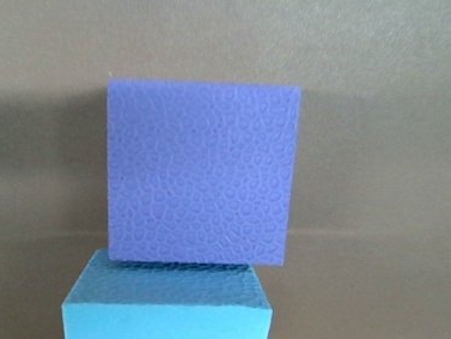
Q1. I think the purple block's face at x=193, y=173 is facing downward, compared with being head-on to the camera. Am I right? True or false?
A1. true

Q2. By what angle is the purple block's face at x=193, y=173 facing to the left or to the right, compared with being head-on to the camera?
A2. 0 degrees

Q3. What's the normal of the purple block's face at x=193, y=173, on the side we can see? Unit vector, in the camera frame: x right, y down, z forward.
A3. [0.06, 0.14, -0.99]

